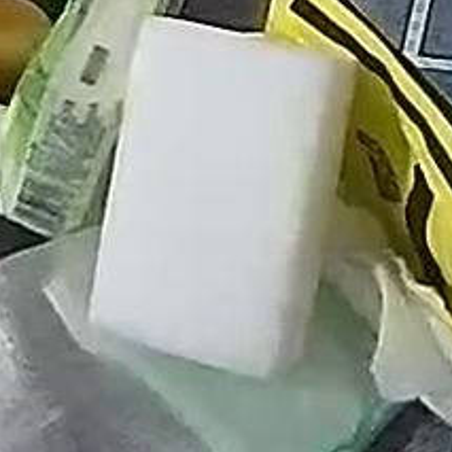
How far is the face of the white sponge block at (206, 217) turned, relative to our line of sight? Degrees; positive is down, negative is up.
2
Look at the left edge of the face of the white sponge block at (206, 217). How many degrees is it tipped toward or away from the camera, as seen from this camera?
22° away from the camera.
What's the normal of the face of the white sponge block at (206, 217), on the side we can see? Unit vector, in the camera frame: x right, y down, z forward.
x=-0.36, y=0.05, z=-0.93
